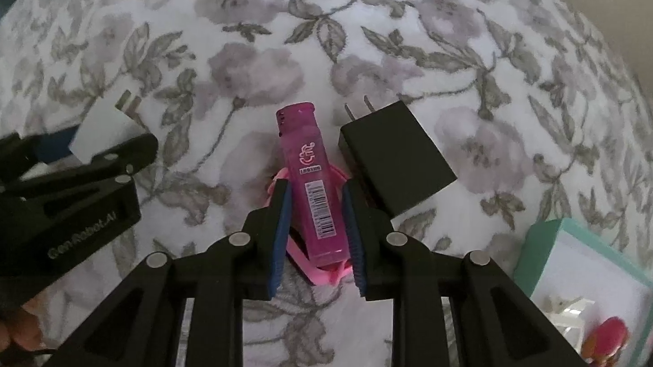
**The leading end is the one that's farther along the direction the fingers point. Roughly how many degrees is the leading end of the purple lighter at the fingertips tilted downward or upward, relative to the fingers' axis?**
Up by 51°.

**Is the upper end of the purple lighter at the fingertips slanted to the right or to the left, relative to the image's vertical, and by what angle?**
Left by 12°.

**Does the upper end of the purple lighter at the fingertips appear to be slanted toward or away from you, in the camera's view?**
Away.

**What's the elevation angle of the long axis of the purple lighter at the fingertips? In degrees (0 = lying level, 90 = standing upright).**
1°.

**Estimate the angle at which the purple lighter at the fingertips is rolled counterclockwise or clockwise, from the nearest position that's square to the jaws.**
CCW by 15°.

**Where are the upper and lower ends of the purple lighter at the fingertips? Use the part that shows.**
<295, 103> and <328, 265>

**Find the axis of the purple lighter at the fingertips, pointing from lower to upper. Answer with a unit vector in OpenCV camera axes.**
(-0.21, -0.96, 0.16)

